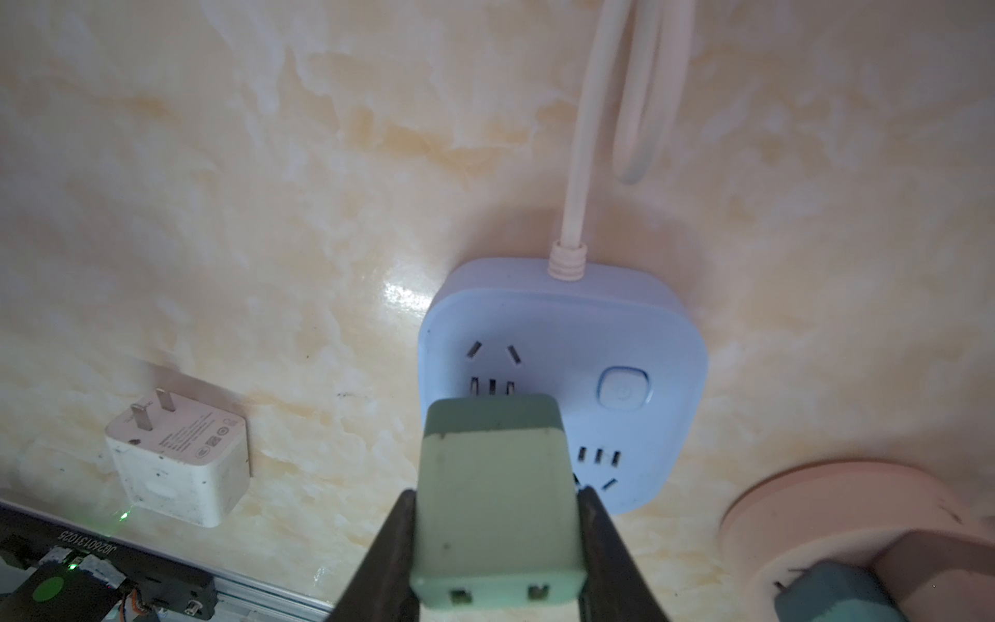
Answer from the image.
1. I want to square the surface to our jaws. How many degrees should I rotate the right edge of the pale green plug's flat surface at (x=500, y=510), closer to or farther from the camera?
Turn it farther from the camera by 1 degree
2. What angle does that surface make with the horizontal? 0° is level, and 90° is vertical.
76 degrees
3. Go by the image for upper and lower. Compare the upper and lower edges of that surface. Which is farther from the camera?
The upper edge
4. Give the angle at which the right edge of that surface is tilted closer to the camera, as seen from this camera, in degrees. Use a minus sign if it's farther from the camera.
0
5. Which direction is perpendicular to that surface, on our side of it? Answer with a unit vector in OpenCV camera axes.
x=0.00, y=-0.72, z=-0.69
